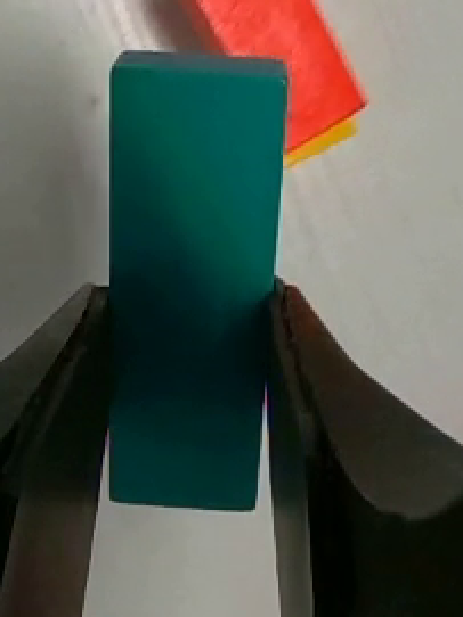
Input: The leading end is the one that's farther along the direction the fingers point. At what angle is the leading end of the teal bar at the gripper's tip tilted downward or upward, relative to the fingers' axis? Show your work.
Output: Ends: upper (x=207, y=56); lower (x=181, y=508)
Axis, lower to upper (right, down, forward): x=0.07, y=-0.91, z=-0.42
Fingers: x=0.01, y=-0.84, z=0.54
Result: 57° up
